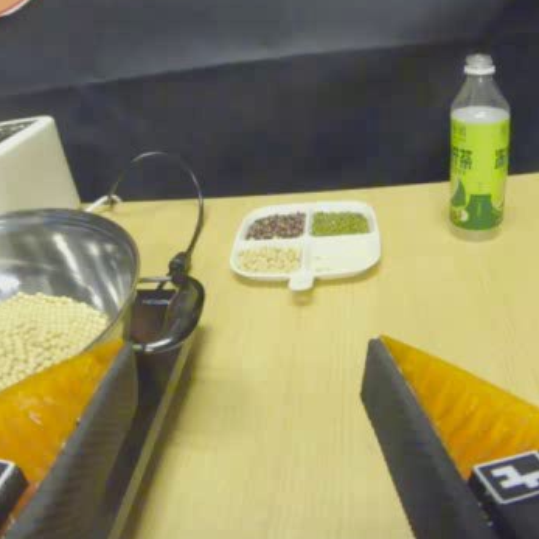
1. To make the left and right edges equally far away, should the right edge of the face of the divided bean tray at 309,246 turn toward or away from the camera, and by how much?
Turn it 6 degrees away from the camera.
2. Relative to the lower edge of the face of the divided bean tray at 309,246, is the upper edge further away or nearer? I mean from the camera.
Further away.
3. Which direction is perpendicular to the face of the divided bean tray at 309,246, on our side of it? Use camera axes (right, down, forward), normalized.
[-0.10, -0.77, -0.63]
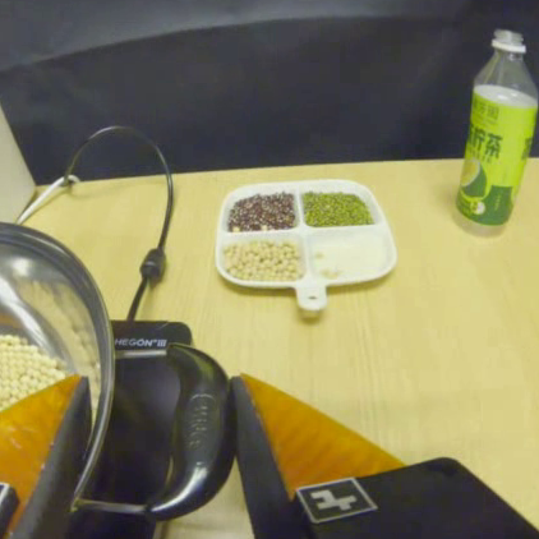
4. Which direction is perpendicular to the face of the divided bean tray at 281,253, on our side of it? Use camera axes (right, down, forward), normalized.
[-0.03, -0.68, -0.73]
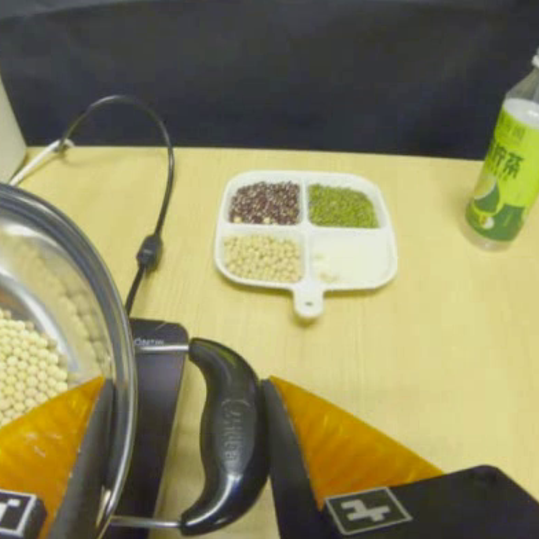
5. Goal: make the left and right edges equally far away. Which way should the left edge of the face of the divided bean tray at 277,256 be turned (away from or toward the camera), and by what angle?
Turn it 5 degrees away from the camera.
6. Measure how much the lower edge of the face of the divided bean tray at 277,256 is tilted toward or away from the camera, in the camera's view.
40 degrees toward.
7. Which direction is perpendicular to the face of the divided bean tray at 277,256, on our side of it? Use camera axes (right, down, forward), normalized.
[0.06, -0.61, -0.79]
